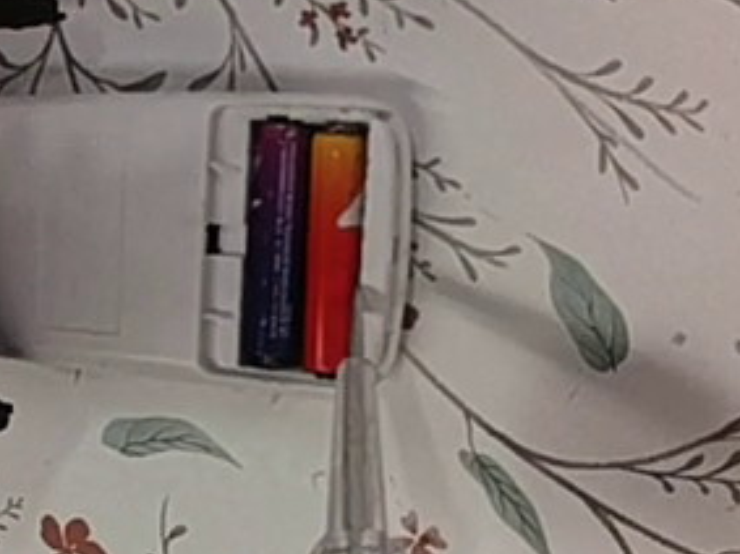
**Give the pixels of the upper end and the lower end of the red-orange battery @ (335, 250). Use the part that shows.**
(344, 125) and (326, 375)

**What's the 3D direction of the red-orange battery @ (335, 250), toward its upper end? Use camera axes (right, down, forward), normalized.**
[0.07, -1.00, -0.07]

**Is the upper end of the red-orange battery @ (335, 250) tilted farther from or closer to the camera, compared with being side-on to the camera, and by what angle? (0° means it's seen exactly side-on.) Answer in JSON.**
{"direction": "closer", "degrees": 2}

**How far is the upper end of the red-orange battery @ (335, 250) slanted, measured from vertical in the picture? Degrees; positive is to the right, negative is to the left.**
4

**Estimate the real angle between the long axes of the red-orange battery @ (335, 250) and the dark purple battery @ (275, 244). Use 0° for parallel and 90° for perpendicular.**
1°

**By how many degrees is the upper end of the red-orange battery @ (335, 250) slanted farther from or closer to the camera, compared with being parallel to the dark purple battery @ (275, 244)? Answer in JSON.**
{"direction": "farther", "degrees": 1}

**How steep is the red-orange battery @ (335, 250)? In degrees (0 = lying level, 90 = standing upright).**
0°

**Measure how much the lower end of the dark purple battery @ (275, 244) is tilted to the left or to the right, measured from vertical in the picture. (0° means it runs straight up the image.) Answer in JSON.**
{"direction": "left", "degrees": 4}

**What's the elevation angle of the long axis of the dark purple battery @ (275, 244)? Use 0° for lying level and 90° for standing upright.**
1°

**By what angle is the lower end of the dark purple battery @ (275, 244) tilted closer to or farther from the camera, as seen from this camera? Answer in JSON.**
{"direction": "farther", "degrees": 4}

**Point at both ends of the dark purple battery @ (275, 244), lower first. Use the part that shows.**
(267, 367) and (284, 121)

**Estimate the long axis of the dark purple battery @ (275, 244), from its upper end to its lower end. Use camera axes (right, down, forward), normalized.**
[-0.08, 0.99, 0.09]

